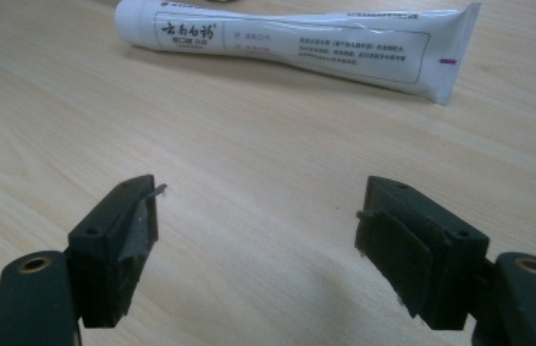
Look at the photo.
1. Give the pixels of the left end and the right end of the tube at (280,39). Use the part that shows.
(114,23) and (464,57)
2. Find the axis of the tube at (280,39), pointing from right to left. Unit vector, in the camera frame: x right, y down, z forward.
(-0.97, -0.19, 0.11)
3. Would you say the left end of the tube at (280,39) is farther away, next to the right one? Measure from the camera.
yep
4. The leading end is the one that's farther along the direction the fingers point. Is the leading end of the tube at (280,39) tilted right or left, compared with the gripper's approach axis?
left
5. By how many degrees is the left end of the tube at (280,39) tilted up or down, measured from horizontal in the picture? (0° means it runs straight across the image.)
up by 6 deg
